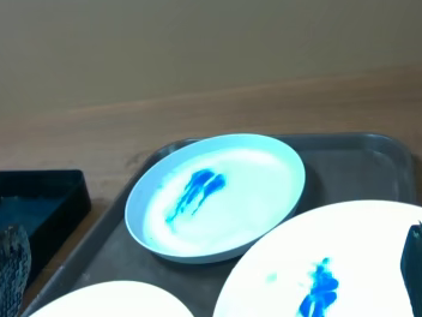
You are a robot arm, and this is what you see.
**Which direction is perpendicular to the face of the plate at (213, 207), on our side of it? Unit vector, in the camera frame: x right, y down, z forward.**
(-0.26, -0.79, -0.56)

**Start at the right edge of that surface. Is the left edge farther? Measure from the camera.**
yes

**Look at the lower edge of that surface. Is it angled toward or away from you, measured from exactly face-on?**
toward me

